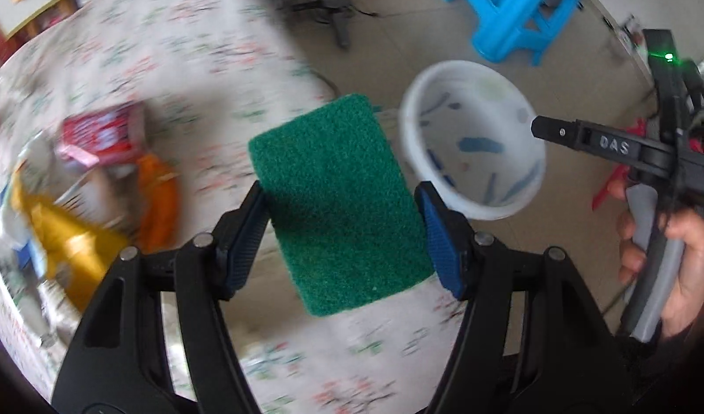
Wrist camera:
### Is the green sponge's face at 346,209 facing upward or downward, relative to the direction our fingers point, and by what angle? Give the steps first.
Normal (right, down, forward): (-0.03, 0.04, -1.00)
Fingers: (-0.04, -0.56, 0.83)
Result: 32 degrees up

